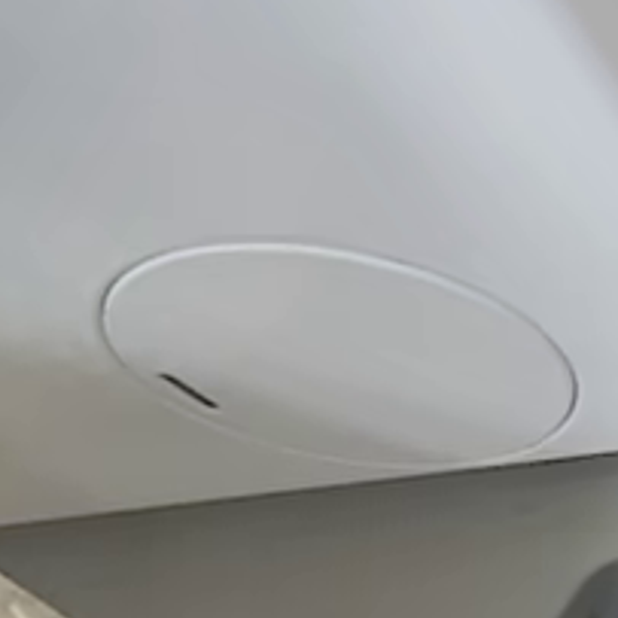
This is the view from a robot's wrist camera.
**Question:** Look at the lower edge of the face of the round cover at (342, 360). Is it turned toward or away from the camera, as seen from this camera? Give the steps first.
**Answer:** Normal (right, down, forward): (-0.22, 0.85, -0.48)
Result: Away.

